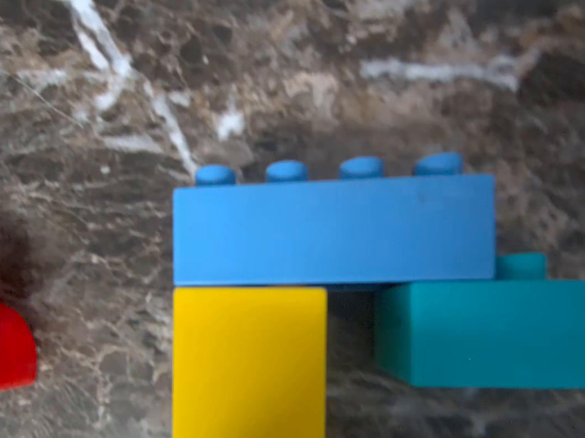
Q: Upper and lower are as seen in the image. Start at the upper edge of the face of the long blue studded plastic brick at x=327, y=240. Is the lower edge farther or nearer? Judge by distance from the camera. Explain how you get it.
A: Normal (right, down, forward): [0.04, -0.22, -0.97]
Result: nearer
